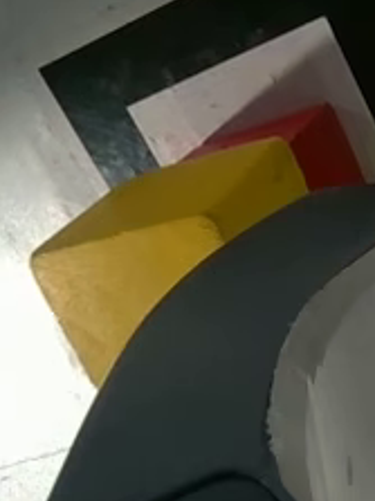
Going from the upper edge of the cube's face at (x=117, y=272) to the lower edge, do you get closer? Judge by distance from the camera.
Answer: no
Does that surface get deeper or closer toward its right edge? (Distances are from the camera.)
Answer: closer
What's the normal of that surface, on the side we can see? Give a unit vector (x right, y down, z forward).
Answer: [-0.46, 0.39, -0.80]
